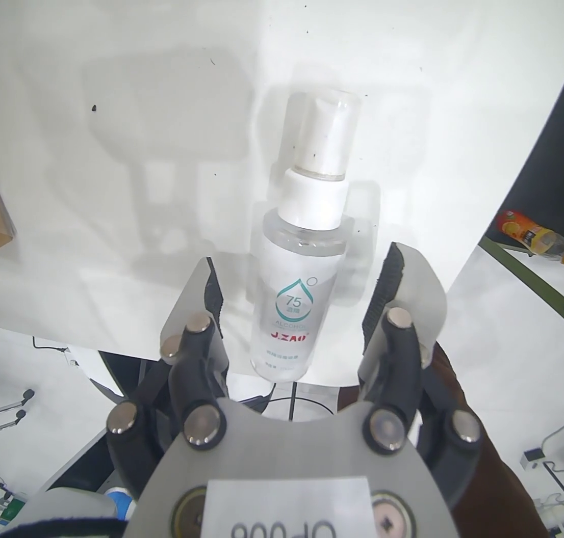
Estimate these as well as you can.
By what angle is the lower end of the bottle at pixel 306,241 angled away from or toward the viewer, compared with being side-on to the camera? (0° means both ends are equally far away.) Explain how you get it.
Ends: lower 276,382; upper 337,90
Axis, upper to lower (right, down, forward): [-0.17, 0.92, 0.35]
Result: Away by 18°
